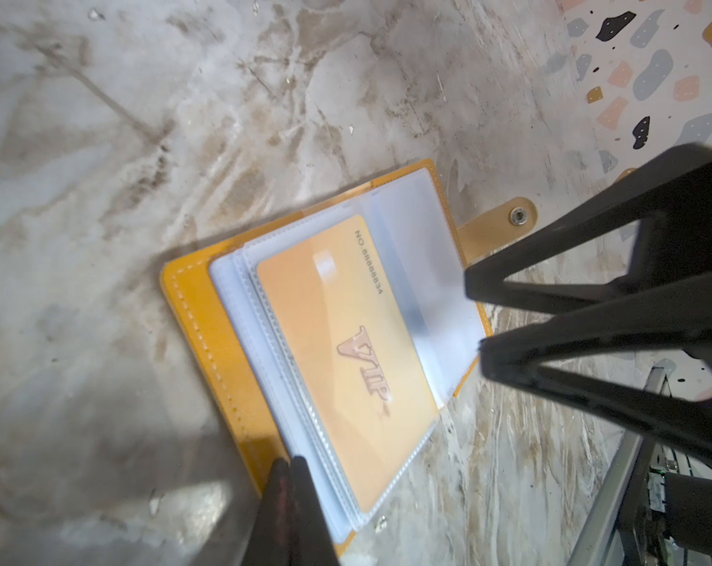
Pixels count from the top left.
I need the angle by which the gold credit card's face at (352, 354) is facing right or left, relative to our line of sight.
45 degrees right

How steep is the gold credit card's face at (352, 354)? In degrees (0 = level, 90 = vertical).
1 degree

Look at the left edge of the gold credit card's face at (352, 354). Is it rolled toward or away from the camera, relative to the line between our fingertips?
toward the camera

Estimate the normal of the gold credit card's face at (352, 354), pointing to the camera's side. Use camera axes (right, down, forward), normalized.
[0.72, -0.17, -0.67]

